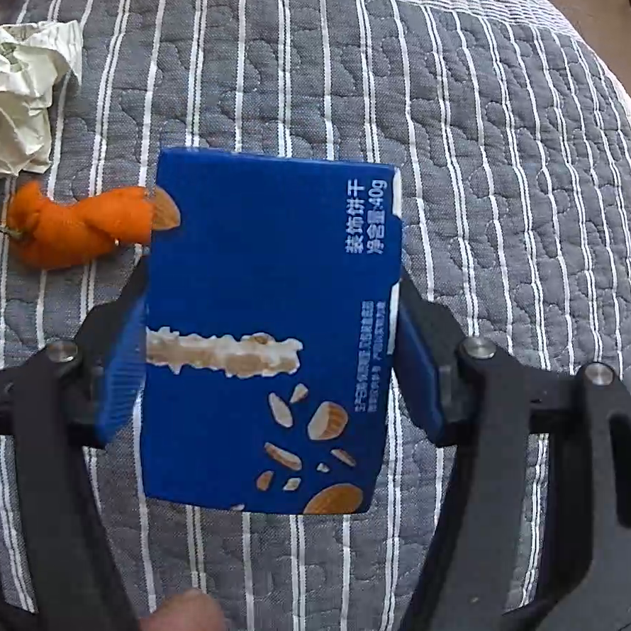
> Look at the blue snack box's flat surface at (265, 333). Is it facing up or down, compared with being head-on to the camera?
down
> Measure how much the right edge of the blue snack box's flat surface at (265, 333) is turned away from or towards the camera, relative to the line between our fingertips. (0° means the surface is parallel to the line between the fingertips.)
towards by 3°
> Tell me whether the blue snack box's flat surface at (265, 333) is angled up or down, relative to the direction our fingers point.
up
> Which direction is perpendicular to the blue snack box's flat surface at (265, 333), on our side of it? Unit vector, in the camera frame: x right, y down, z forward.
(0.07, 0.18, -0.98)
